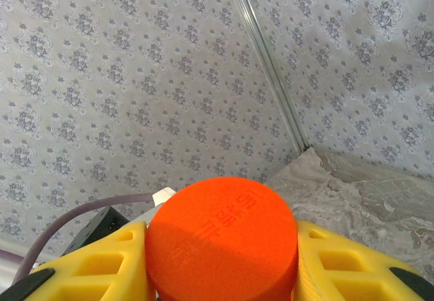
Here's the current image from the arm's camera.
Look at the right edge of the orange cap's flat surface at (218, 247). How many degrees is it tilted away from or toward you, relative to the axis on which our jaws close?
toward me by 4°
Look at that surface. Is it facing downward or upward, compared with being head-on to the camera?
upward
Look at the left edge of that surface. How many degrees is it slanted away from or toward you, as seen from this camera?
away from me by 5°
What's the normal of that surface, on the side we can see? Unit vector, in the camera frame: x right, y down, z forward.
[-0.08, -0.74, -0.67]
